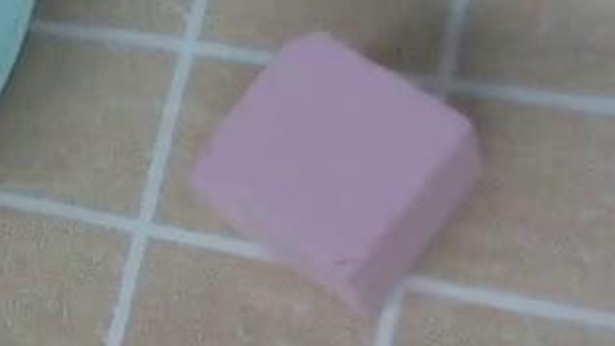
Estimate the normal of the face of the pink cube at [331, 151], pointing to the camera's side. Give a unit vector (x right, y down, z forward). [-0.14, -0.27, -0.95]
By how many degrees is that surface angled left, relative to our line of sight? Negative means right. 8
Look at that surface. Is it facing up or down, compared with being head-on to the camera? Up
